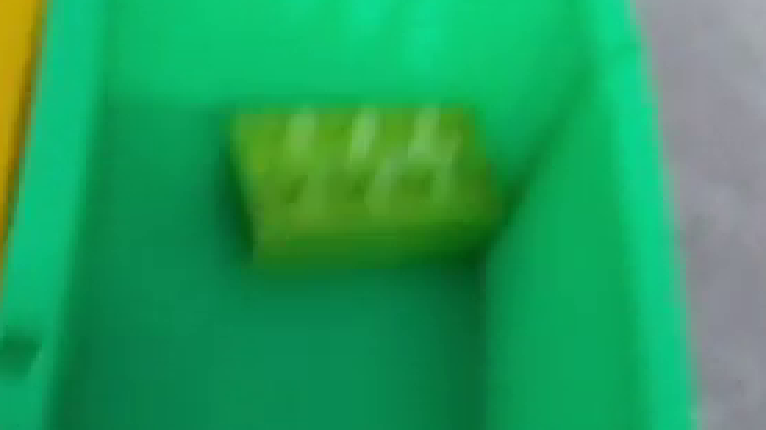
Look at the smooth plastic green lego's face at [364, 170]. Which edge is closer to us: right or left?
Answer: The left edge.
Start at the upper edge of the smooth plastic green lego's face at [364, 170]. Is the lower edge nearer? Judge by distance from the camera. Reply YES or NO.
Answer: YES
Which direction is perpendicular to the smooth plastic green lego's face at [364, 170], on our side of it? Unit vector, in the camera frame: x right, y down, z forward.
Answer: (0.21, -0.48, -0.85)
